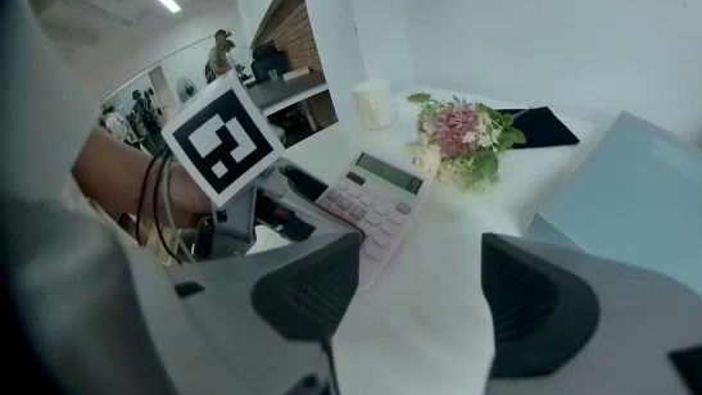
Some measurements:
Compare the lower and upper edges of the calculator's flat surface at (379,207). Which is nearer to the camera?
The lower edge

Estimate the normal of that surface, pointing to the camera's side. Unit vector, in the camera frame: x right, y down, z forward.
[-0.16, -0.28, -0.95]

